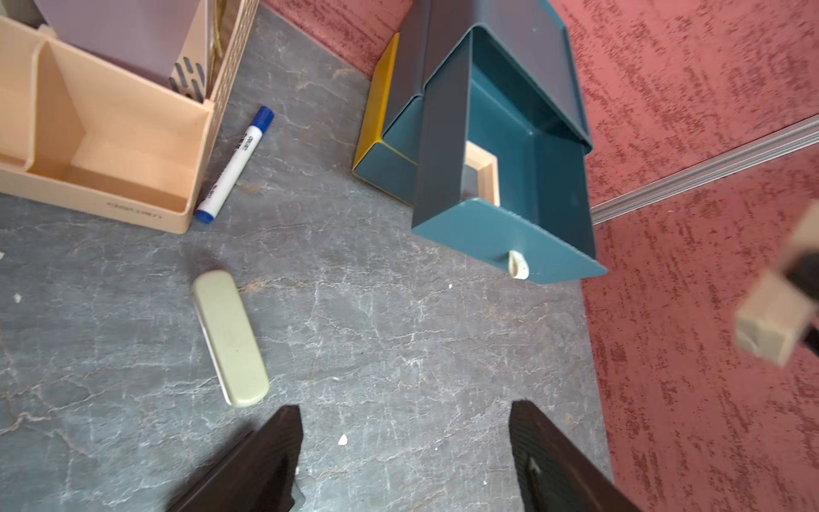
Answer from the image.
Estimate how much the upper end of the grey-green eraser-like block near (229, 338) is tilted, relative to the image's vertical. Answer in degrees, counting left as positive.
18

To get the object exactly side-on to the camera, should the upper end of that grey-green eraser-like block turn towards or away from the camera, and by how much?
Turn it towards the camera by 5 degrees

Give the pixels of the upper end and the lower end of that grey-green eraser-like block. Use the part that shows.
(208, 271) and (252, 405)

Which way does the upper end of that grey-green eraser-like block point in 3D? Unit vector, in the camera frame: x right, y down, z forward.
[-0.40, -0.91, 0.09]

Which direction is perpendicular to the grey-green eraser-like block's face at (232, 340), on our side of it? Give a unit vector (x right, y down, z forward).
[0.55, -0.32, -0.78]

